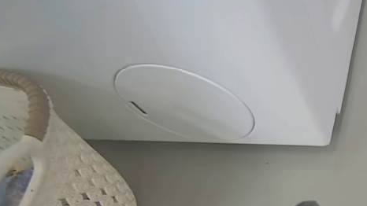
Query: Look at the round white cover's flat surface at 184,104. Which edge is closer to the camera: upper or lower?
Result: Upper
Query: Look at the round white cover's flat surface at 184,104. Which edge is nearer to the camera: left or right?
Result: Right
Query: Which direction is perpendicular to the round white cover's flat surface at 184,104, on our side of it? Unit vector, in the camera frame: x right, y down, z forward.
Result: [-0.33, 0.81, -0.48]
